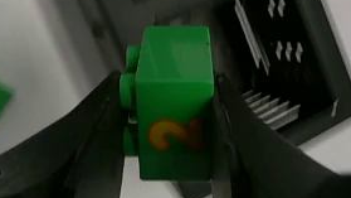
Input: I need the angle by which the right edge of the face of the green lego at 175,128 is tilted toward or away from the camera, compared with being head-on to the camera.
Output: 2° toward the camera.
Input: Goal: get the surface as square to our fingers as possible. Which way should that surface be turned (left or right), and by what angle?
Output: 0°.
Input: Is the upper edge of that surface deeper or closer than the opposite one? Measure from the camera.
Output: Closer.
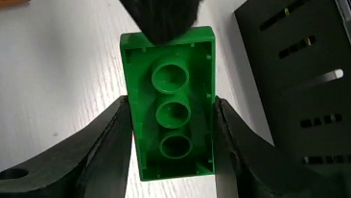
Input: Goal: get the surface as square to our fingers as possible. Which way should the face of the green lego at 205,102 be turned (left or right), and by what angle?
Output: Turn it 8° left.
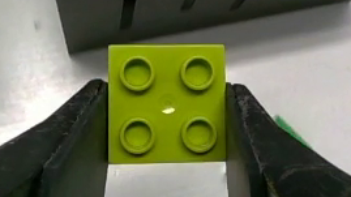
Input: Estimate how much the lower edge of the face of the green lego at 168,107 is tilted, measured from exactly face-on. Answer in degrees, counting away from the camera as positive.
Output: 6
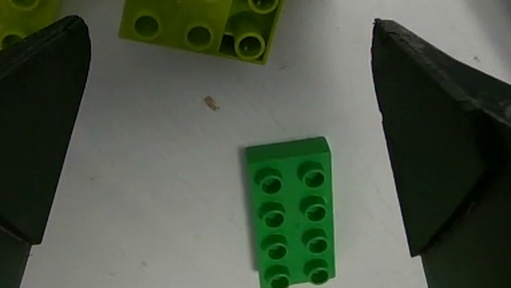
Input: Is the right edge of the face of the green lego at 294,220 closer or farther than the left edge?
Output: Farther.
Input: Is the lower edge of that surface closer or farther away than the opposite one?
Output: Farther away.
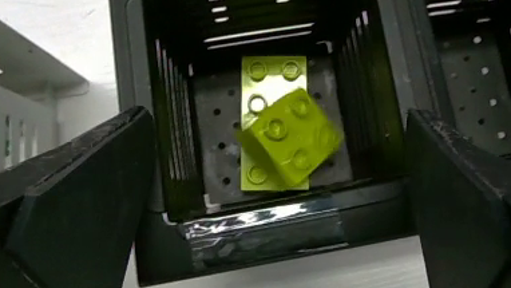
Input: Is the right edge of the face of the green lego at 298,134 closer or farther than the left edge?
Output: Farther.
